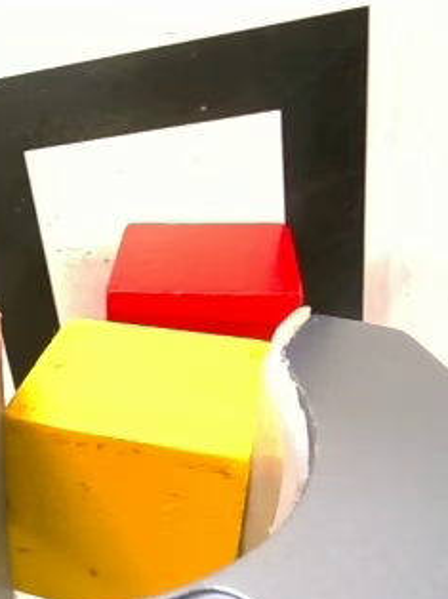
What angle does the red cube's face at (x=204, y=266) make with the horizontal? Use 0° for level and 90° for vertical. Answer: 90 degrees.
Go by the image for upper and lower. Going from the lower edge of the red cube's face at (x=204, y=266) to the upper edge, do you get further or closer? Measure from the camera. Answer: Further.
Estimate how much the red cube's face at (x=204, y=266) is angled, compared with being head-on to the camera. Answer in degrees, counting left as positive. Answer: 1
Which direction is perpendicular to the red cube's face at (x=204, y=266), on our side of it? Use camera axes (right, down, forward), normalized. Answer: [0.01, -0.90, -0.44]
